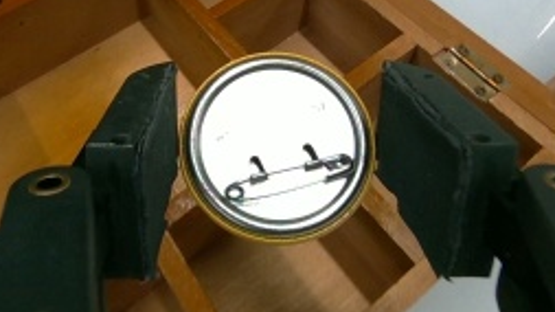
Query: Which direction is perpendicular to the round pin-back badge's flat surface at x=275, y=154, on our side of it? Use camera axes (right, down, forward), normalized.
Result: (0.07, -0.22, -0.97)
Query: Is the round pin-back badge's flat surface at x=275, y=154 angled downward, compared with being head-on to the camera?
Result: Nope
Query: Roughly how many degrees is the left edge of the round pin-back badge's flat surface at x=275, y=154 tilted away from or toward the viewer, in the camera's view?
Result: Toward the viewer by 4°
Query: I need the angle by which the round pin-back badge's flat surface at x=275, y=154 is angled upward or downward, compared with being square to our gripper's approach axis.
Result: Upward by 40°
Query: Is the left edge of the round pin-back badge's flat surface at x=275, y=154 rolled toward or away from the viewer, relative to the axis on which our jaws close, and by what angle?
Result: Away from the viewer by 1°
